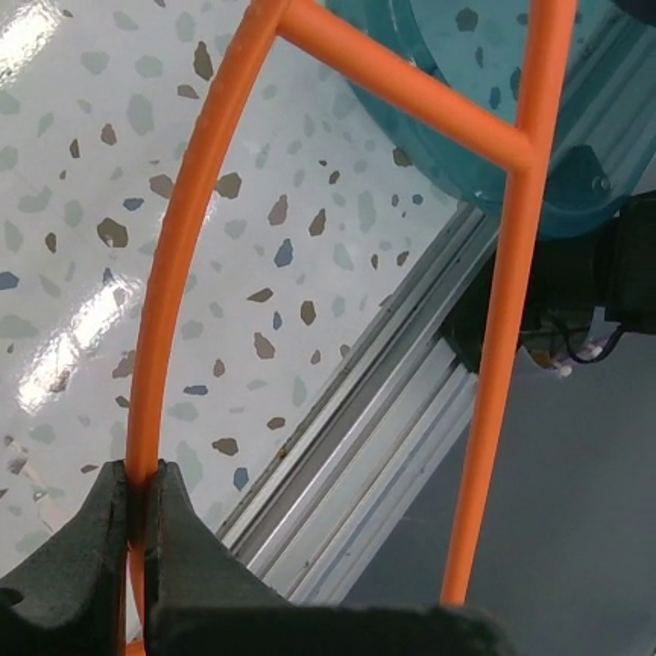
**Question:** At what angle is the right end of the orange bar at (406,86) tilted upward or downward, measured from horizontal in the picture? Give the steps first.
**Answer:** Ends: right (530,163); left (285,12)
Result: 32° down.

